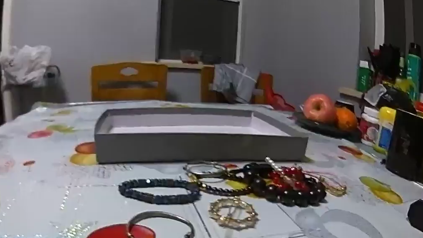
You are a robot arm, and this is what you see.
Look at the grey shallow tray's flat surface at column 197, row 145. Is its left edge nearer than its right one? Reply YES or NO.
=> YES
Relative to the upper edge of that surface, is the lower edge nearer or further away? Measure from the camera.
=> Further away.
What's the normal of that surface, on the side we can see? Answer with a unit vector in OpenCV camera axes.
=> (0.29, 0.27, -0.92)
